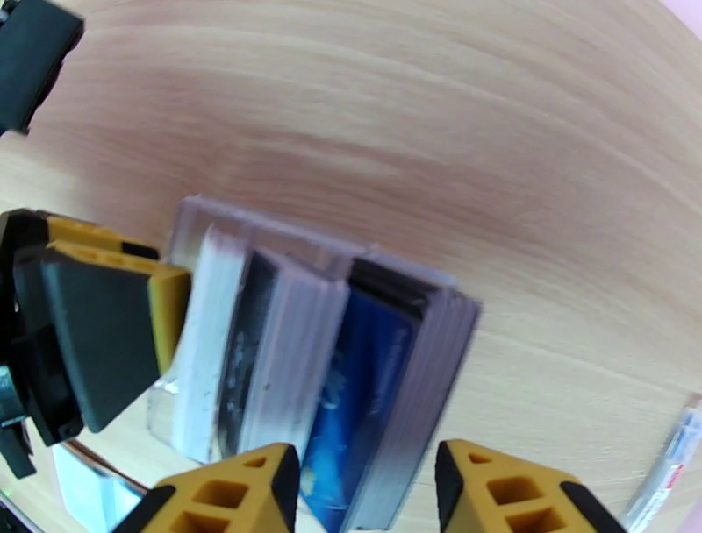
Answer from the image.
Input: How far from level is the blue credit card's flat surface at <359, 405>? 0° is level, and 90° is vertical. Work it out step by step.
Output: Normal (right, down, forward): (-0.68, -0.14, -0.72)
Up: (-0.01, 0.08, -1.00)
Result: 44°.
